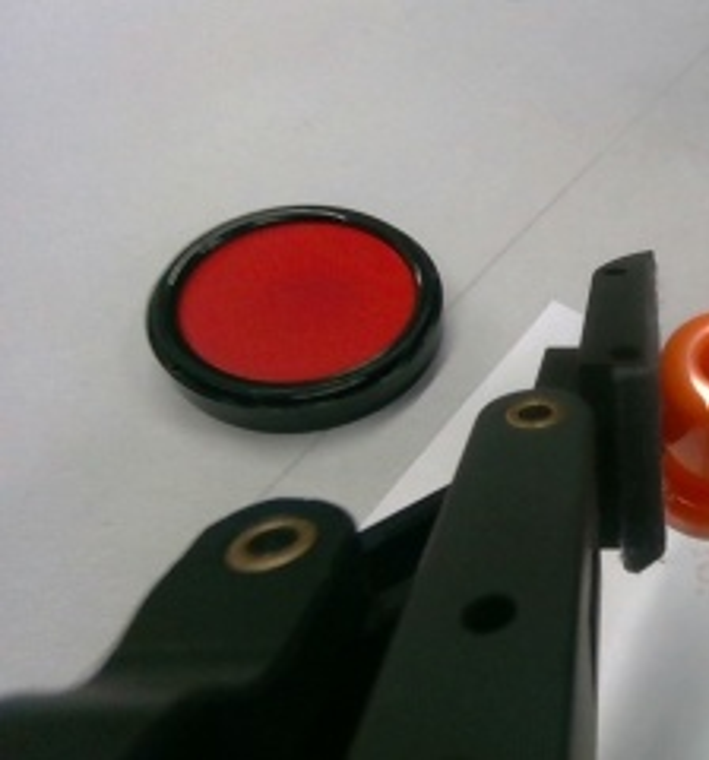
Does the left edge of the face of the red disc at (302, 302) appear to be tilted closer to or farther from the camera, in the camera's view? farther
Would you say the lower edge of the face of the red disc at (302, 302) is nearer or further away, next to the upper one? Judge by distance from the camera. nearer
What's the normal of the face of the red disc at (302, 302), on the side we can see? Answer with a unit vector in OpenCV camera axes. x=-0.14, y=-0.59, z=-0.80
